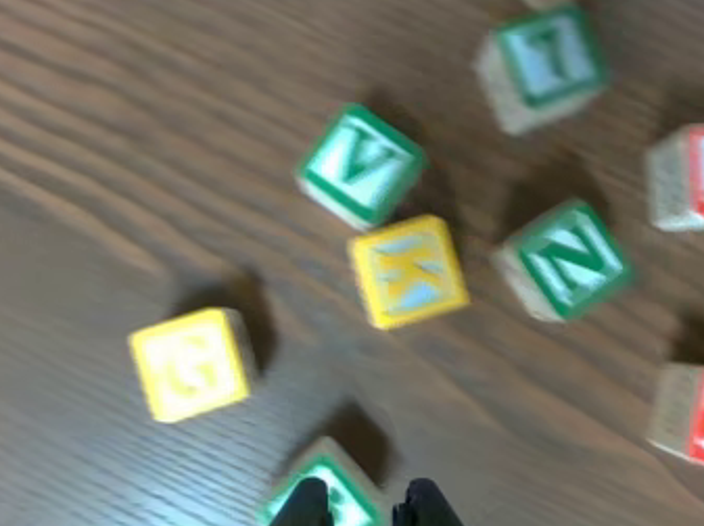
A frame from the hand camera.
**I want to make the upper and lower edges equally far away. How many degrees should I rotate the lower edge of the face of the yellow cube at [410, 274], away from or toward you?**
turn it 2° away from me

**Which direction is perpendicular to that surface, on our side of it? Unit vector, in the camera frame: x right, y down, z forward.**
[0.00, -0.05, -1.00]

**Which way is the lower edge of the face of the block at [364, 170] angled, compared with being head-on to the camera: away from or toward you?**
toward me

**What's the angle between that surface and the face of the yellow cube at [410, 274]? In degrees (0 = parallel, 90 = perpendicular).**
1°

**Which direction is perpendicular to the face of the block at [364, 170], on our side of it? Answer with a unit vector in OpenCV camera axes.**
[0.00, -0.08, -1.00]

